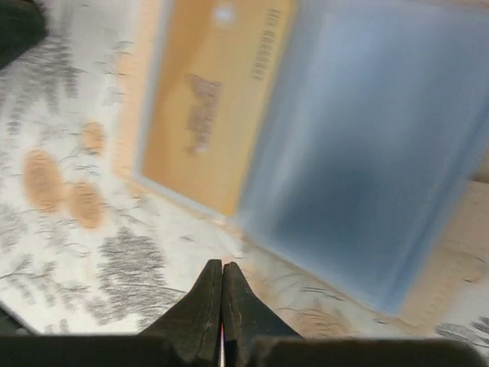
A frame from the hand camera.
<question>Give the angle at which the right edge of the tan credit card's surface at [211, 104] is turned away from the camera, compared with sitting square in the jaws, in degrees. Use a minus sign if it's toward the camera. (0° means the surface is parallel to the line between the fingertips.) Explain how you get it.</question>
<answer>Normal (right, down, forward): (-0.49, 0.07, -0.87)
Line between the fingertips: (1.00, 0.00, 0.04)
Result: -32</answer>
